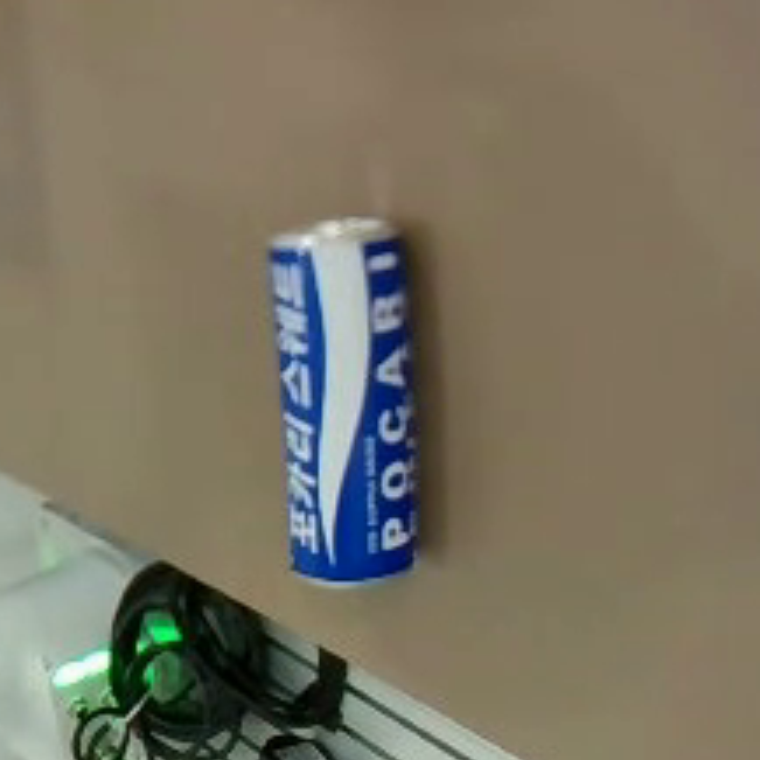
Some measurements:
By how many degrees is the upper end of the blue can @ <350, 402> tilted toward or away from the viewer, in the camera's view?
toward the viewer by 13°
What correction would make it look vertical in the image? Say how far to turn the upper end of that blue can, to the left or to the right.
turn it to the right by 3°
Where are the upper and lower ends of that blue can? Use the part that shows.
<336, 221> and <355, 583>
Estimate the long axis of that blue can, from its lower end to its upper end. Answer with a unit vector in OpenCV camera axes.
[-0.05, -0.98, -0.21]
